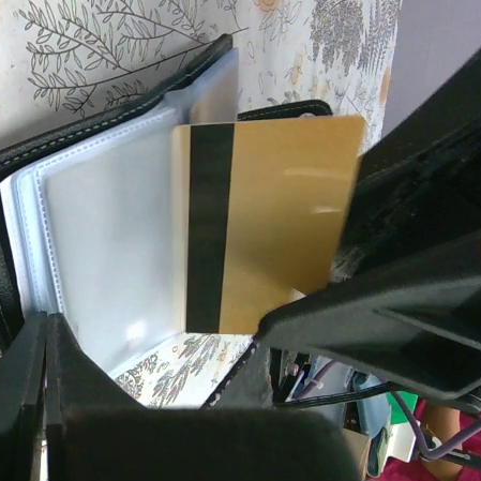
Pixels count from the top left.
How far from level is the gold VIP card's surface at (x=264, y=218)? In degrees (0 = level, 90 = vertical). 65°.
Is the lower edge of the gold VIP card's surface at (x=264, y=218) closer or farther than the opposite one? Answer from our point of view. Farther.
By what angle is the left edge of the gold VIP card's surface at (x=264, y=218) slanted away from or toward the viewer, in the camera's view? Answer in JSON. {"direction": "toward", "degrees": 5}
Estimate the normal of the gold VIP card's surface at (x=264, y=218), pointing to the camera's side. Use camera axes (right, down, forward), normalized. (0.04, 0.46, -0.89)
